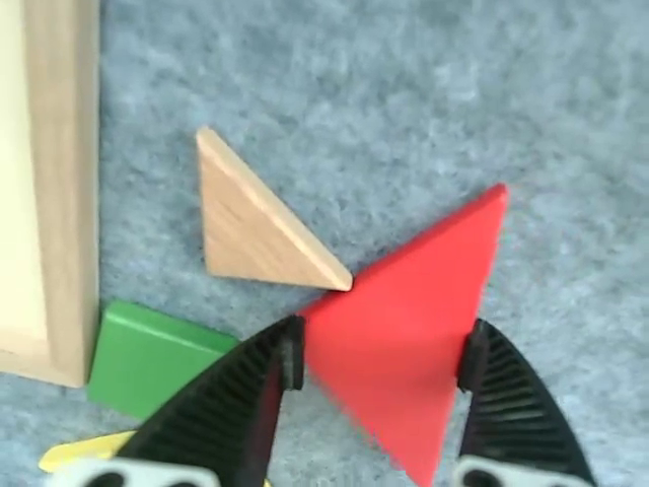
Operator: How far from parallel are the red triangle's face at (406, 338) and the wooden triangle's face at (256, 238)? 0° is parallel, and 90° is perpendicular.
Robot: 2 degrees
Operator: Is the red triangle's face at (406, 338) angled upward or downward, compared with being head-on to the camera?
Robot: down
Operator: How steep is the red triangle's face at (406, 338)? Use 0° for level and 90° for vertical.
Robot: 3 degrees
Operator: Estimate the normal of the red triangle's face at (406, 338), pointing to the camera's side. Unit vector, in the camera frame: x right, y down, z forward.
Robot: x=-0.06, y=0.48, z=-0.88
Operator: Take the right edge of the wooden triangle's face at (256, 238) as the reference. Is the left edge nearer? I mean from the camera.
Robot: no
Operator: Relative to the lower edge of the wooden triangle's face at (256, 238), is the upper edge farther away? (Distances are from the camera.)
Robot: no
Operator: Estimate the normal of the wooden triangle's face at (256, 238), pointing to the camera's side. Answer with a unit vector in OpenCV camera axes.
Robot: x=-0.09, y=0.46, z=-0.88
